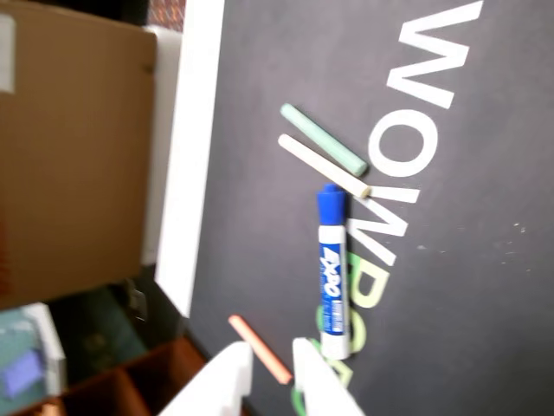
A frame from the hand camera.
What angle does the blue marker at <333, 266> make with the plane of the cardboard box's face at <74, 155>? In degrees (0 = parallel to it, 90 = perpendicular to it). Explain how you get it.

Ends: upper <331, 183>; lower <335, 359>
Axis, lower to upper (right, down, forward): (-0.04, -1.00, -0.05)
Other normal: (0.68, 0.39, -0.62)
Result: 22 deg

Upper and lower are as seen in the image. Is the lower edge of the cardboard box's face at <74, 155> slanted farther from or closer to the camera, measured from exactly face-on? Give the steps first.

Normal (right, down, forward): (0.68, 0.39, -0.62)
Result: Farther

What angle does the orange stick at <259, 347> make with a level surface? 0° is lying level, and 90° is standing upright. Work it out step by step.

Ends: lower <288, 381>; upper <231, 315>
Axis, upper to lower (right, down, forward): (0.67, 0.46, -0.59)
Up: (-0.70, 0.09, -0.71)
Result: 0 deg

